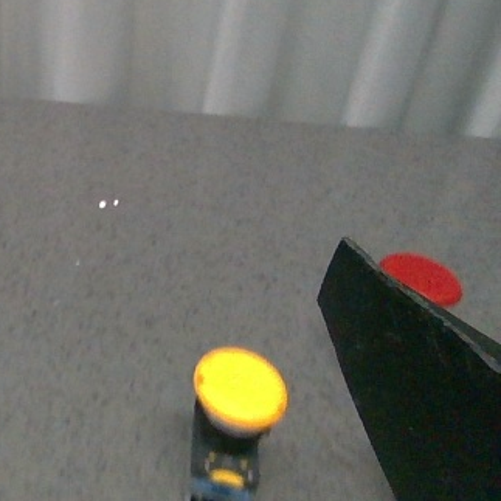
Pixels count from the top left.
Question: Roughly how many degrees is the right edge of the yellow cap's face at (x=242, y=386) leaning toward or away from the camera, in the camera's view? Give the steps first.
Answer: Normal (right, down, forward): [0.23, -0.72, -0.65]
Result: 17° away

